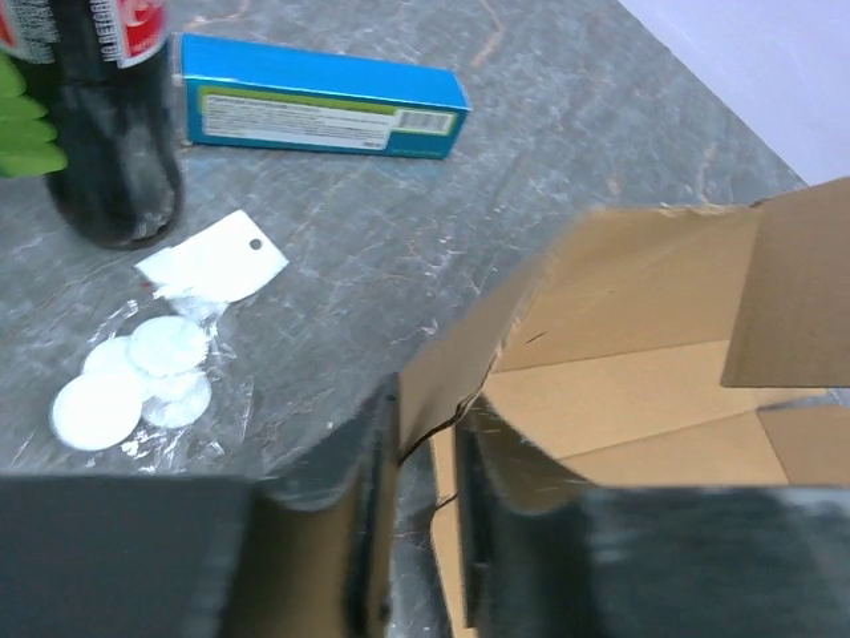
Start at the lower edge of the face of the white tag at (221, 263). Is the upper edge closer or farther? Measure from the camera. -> Farther
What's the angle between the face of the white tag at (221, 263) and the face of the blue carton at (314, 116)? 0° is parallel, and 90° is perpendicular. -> 83°
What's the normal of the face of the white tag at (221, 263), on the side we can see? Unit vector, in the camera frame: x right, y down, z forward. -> x=0.23, y=-0.39, z=-0.89
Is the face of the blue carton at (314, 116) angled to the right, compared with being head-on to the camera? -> Yes
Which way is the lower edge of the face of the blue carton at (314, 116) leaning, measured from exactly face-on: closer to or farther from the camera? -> Farther from the camera
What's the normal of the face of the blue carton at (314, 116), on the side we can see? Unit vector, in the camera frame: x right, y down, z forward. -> x=0.27, y=0.85, z=-0.45
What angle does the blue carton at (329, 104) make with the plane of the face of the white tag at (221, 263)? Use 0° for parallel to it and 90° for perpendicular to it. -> 7°
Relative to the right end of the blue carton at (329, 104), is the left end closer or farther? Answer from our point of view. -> Closer
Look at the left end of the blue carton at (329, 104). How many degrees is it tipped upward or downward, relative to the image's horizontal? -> 6° upward
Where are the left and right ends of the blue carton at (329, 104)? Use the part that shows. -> (175, 88) and (468, 120)
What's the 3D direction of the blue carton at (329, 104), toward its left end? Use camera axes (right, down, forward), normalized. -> x=-0.92, y=0.06, z=-0.40
